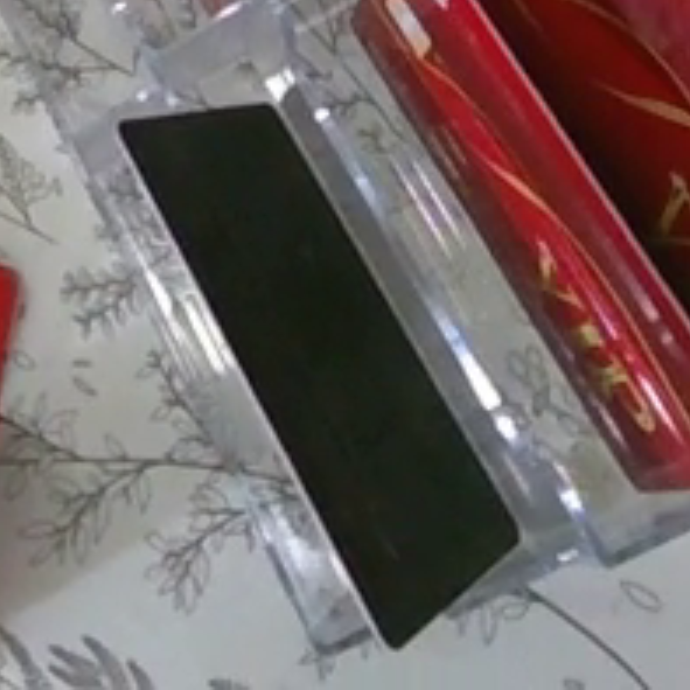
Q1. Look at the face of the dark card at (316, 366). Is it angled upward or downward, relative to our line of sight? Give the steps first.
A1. Normal (right, down, forward): [0.77, -0.43, -0.48]
Result: Up

